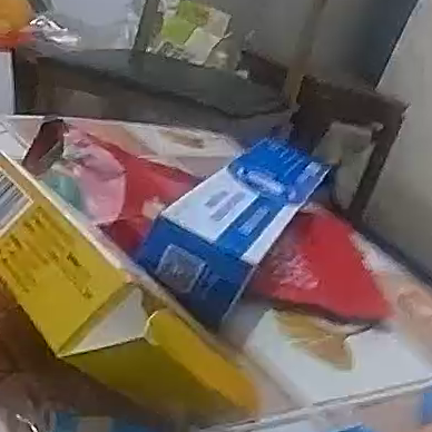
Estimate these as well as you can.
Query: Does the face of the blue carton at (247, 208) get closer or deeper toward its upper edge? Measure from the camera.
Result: Deeper.
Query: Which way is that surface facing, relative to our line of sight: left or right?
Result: Right.
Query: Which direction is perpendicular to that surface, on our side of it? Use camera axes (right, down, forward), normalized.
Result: [0.41, -0.83, -0.38]
